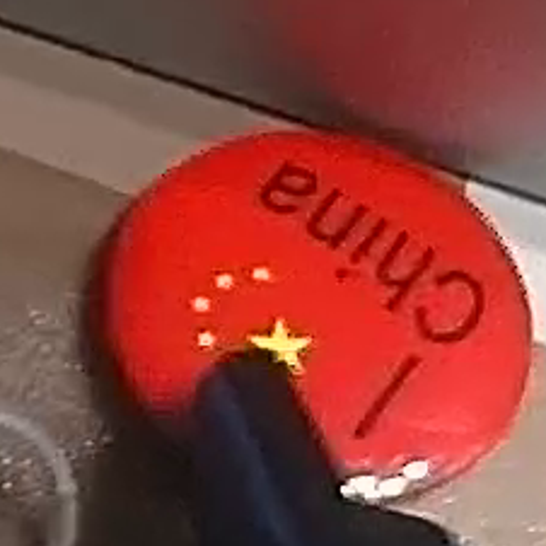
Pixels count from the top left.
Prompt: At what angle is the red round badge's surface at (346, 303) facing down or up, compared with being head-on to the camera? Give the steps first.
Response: Normal (right, down, forward): x=0.19, y=-0.54, z=-0.82
Result: 33 degrees up

